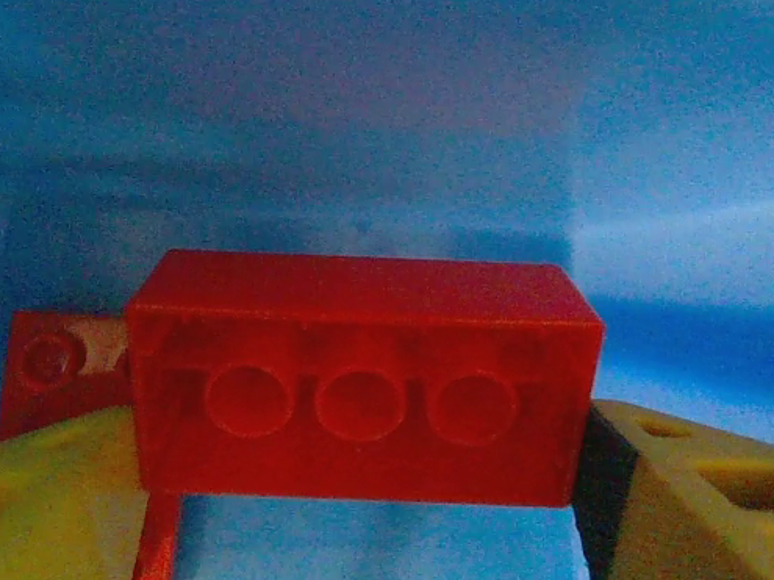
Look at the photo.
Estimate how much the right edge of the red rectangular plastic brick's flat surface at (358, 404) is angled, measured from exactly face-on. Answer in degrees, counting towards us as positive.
-1

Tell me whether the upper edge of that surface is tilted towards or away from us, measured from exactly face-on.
Towards

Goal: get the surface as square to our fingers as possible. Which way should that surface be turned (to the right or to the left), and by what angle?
Turn it 1 deg left

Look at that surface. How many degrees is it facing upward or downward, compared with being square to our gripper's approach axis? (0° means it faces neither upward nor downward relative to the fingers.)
15 deg up

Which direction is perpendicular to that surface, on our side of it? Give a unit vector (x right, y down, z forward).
[0.06, 0.32, -0.95]

